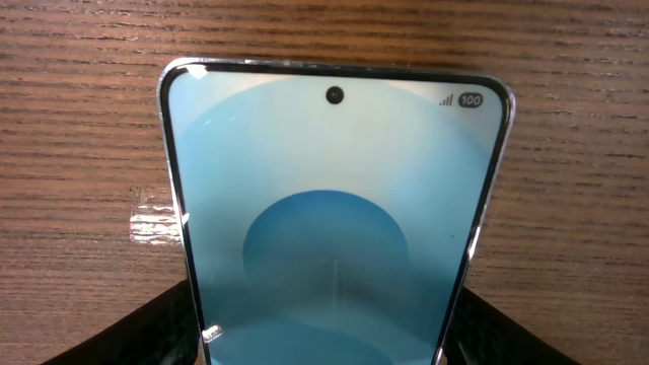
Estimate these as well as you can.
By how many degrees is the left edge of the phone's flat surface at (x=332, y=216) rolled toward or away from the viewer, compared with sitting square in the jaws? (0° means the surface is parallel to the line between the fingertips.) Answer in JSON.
{"direction": "none", "degrees": 0}
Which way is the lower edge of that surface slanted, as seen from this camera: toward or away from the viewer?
away
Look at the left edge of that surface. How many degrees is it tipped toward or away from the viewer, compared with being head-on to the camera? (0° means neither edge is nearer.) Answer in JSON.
{"direction": "toward", "degrees": 1}
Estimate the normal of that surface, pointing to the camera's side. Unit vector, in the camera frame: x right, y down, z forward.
(0.00, 0.41, -0.91)
